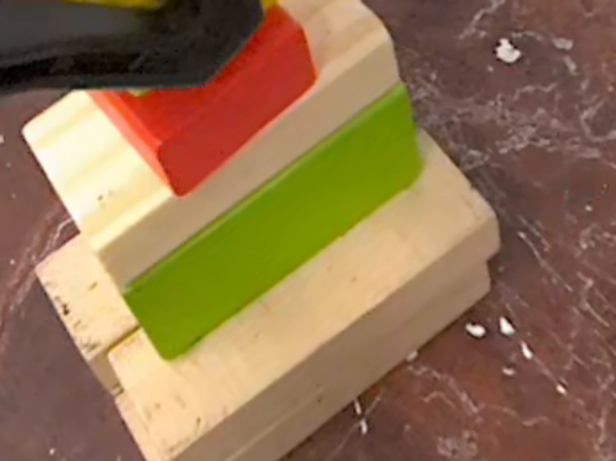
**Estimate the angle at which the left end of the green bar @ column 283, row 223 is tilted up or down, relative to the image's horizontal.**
Down by 37 degrees

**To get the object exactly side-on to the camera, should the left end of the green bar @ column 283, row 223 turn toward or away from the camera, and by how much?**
Turn it away from the camera by 5 degrees

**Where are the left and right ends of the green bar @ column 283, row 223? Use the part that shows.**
column 143, row 330 and column 421, row 118

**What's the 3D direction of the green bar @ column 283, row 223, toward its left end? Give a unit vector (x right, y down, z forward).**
(-0.81, 0.57, -0.11)

